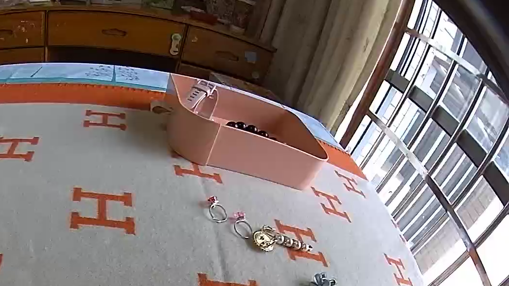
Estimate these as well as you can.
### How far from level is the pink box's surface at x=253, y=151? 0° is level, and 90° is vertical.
90 degrees

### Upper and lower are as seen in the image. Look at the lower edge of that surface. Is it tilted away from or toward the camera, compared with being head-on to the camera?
away

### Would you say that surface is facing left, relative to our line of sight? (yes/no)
no

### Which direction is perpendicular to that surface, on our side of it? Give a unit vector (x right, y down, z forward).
(0.26, 0.51, -0.82)

